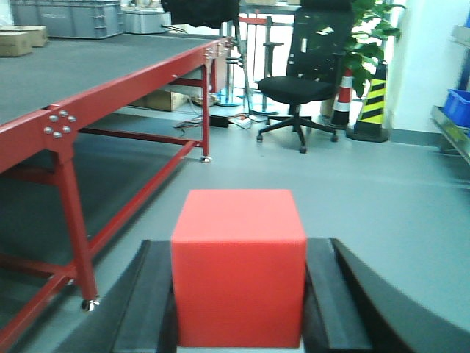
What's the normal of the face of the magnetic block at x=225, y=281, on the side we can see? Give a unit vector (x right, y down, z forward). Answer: (0.03, 0.41, -0.91)
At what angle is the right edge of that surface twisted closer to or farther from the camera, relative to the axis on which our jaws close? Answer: 1° farther from the camera
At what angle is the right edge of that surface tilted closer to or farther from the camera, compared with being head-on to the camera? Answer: 0°
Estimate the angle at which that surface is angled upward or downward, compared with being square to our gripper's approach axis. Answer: 1° downward
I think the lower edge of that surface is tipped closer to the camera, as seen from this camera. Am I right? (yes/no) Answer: no
